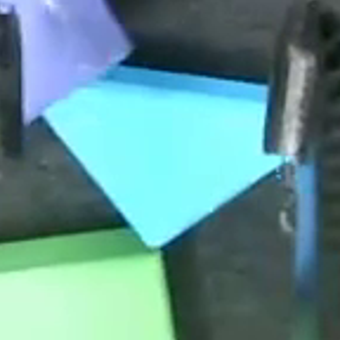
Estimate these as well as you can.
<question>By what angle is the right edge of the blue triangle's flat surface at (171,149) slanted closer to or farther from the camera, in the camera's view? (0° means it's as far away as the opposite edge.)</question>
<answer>farther by 1 degree</answer>
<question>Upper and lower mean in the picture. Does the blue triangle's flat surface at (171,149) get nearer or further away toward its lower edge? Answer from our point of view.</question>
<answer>further away</answer>
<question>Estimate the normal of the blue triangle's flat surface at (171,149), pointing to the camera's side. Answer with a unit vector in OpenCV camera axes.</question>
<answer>x=0.02, y=0.52, z=-0.86</answer>
